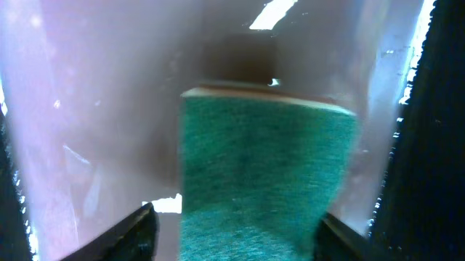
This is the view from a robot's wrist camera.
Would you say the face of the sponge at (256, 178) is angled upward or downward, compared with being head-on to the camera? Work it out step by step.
Normal (right, down, forward): [-0.03, 0.28, -0.96]
Result: down
